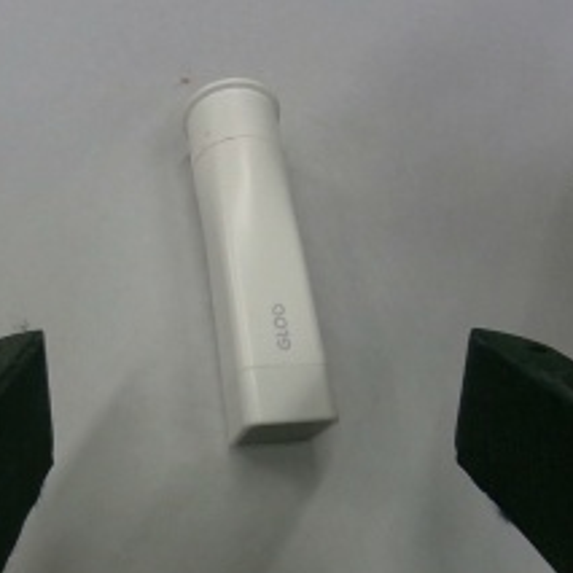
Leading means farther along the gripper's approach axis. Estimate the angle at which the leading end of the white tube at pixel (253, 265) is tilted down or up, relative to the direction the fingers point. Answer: 48 deg up.
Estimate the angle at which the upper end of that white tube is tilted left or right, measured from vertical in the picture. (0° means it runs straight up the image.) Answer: 9 deg left.
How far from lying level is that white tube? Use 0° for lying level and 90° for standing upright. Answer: 3 deg.
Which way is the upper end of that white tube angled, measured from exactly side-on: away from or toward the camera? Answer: Away from the camera.
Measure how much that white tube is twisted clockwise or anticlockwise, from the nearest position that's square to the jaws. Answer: 8 deg anticlockwise.
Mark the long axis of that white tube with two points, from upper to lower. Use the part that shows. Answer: (223, 79) and (282, 442)
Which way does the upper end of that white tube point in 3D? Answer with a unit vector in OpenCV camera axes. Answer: [-0.16, -0.88, 0.44]
